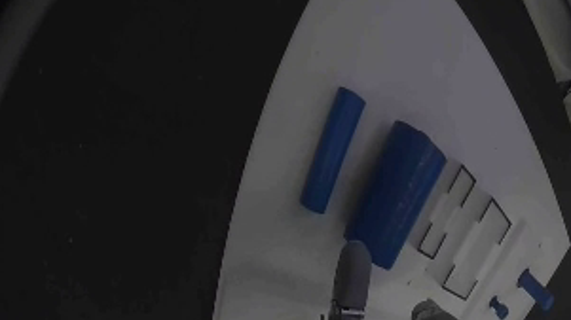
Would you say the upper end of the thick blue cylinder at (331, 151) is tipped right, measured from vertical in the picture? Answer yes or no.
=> yes
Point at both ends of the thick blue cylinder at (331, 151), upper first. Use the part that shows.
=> (353, 92) and (311, 209)
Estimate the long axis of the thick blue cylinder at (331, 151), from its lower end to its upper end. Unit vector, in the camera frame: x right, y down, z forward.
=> x=0.33, y=-0.94, z=-0.10
